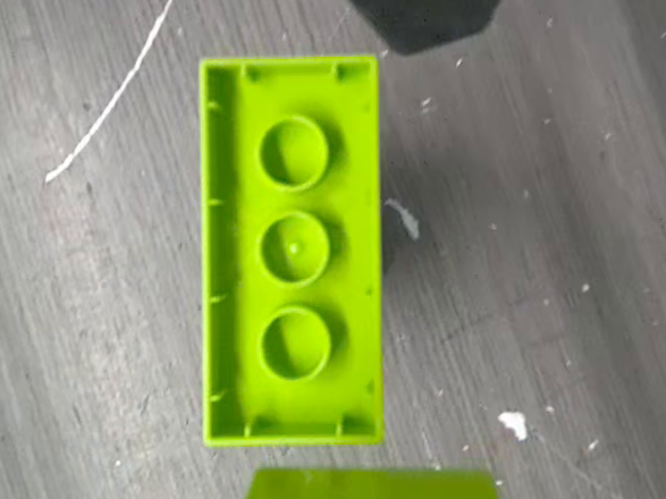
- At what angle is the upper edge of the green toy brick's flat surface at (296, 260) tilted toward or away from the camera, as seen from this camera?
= 2° toward
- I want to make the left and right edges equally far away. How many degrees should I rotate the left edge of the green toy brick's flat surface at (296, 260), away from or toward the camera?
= turn it 7° toward the camera
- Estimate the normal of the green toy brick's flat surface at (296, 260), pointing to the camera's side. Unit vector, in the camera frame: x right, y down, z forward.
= [-0.08, 0.02, -1.00]
